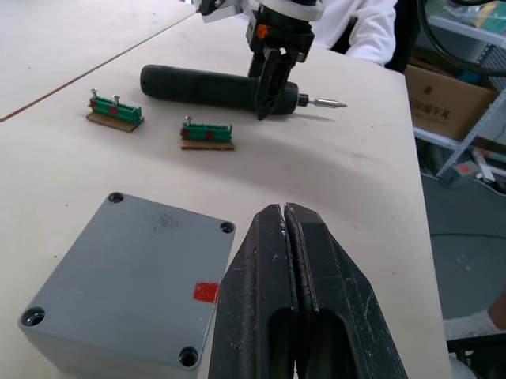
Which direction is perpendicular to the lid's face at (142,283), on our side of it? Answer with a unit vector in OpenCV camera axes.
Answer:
[0.19, -0.69, -0.70]
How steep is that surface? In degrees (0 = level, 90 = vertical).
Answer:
1°
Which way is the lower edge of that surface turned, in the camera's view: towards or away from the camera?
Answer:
towards
